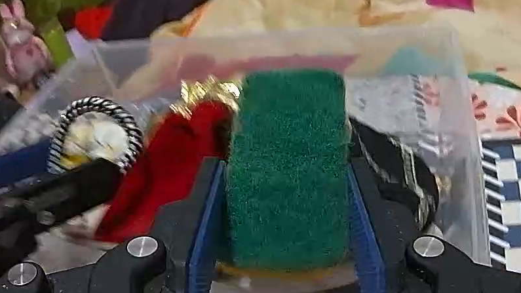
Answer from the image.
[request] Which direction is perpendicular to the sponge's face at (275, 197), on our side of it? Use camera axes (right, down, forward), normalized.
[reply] [-0.15, -0.29, -0.94]
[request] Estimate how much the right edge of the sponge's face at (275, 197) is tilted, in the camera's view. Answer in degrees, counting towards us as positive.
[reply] 7
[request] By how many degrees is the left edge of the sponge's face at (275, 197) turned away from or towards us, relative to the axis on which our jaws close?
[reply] 6 degrees away
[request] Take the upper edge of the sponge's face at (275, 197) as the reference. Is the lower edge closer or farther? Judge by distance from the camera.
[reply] closer
